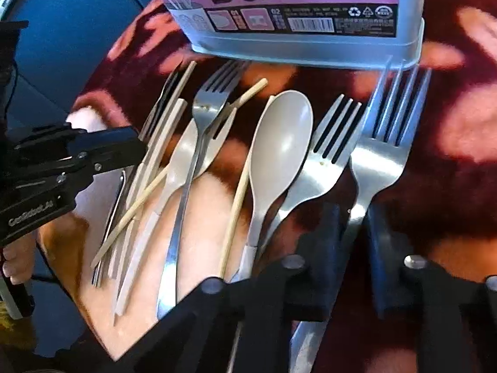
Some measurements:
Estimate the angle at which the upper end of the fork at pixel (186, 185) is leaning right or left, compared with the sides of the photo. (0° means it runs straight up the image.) Right by 14 degrees
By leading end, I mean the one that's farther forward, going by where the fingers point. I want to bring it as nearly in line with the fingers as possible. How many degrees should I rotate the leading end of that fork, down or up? Turn it down by 60 degrees
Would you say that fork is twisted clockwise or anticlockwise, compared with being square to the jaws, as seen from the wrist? Clockwise
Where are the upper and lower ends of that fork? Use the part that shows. (231, 54) and (167, 321)
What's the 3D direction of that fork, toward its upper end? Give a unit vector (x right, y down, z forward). x=0.26, y=-0.97, z=0.01
